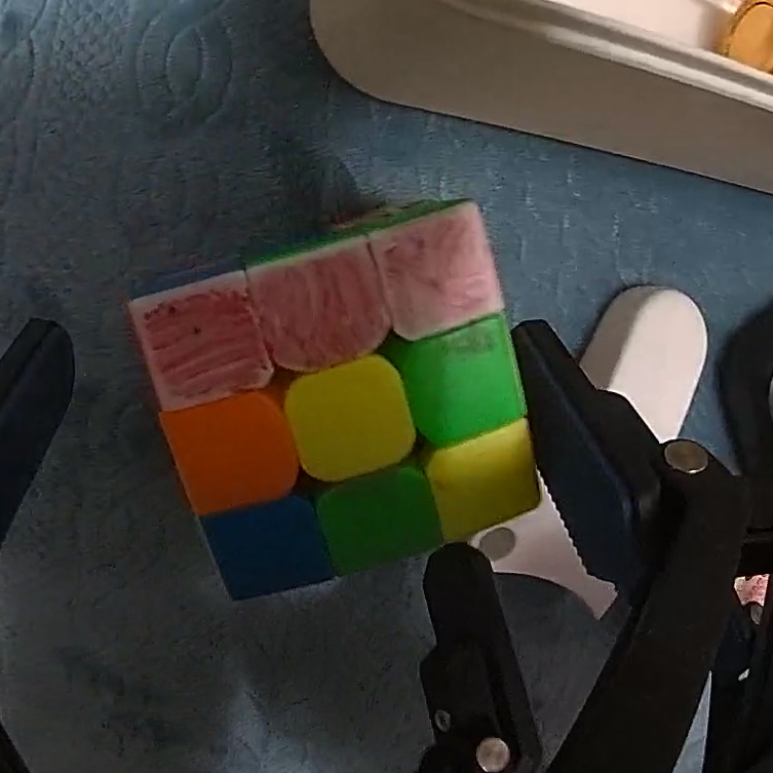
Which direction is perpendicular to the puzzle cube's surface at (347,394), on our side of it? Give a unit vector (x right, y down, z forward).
(0.21, 0.26, -0.94)
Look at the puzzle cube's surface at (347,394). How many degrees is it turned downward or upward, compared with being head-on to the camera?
16 degrees down
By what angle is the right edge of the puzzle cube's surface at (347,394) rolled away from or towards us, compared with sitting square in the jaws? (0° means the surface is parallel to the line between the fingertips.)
2 degrees away
